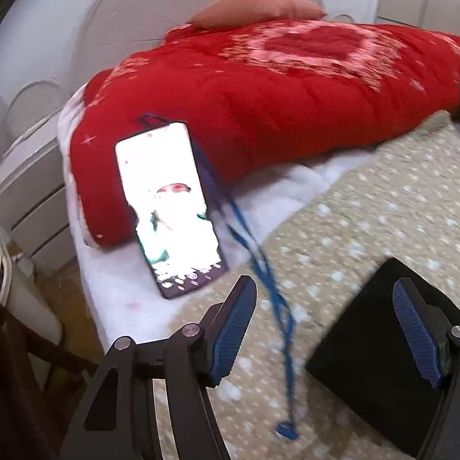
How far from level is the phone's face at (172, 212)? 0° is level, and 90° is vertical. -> 50°
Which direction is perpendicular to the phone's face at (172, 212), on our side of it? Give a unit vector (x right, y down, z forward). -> x=0.16, y=0.15, z=-0.98
